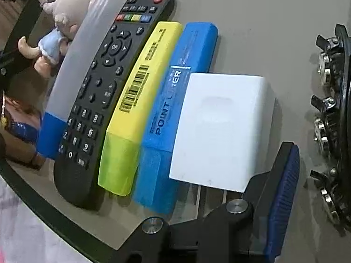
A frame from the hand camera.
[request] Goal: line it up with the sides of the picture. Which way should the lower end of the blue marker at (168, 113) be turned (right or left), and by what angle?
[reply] Turn it right by 17 degrees.
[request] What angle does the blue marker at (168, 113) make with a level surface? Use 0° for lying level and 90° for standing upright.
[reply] 2 degrees.
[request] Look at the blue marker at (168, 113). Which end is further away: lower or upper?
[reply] The upper end.
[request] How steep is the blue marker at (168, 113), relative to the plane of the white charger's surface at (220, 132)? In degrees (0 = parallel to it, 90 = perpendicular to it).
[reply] 2 degrees.
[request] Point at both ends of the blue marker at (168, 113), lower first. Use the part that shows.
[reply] (145, 208) and (203, 20)
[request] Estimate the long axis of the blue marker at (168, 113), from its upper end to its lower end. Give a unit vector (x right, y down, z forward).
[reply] (-0.29, 0.94, -0.17)
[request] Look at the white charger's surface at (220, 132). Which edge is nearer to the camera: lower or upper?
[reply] The lower edge.
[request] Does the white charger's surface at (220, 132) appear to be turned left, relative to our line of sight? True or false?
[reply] True.
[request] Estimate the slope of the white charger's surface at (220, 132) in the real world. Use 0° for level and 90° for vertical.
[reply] 1 degree.
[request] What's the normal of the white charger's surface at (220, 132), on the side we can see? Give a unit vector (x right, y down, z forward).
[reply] (-0.51, -0.28, -0.82)
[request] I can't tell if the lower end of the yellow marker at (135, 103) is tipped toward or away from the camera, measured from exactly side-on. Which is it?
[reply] Toward the camera.
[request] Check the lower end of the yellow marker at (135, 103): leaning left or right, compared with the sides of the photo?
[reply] Left.
